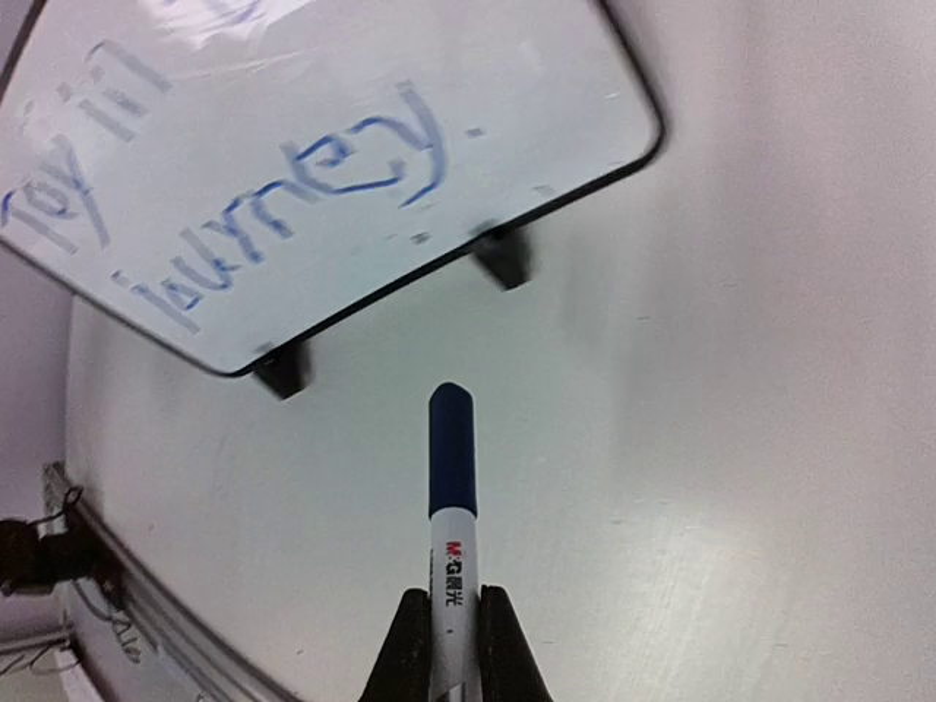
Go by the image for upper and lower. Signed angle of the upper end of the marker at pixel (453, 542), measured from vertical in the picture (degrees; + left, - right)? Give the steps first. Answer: Ends: upper (451, 383); lower (455, 701)
Result: 1
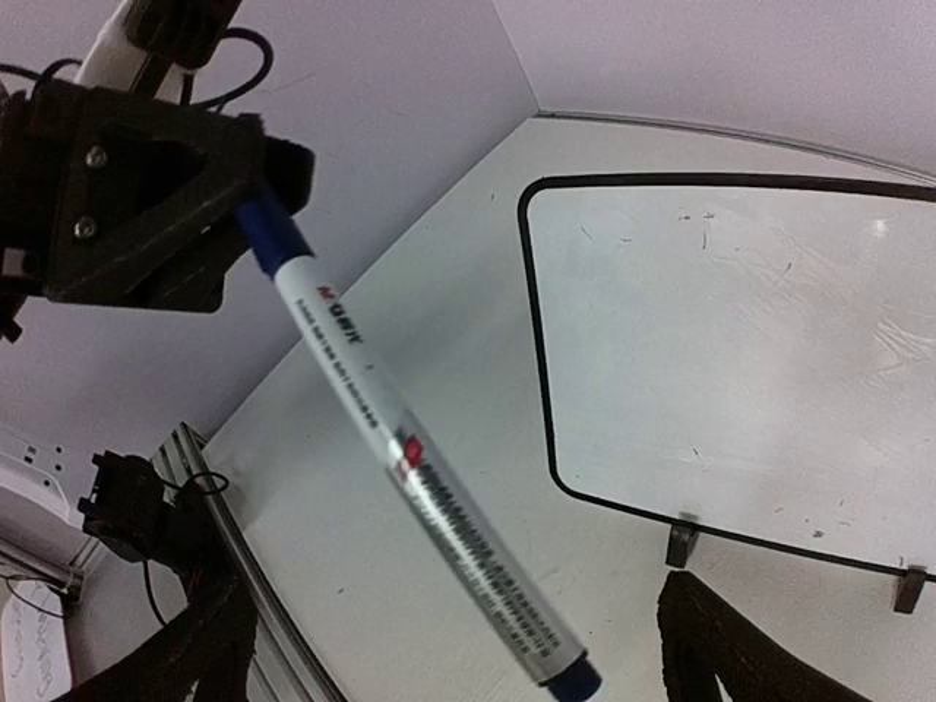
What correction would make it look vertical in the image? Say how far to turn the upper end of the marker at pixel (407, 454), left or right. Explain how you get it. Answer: Ends: upper (248, 195); lower (585, 700)
Result: turn it 34 degrees right
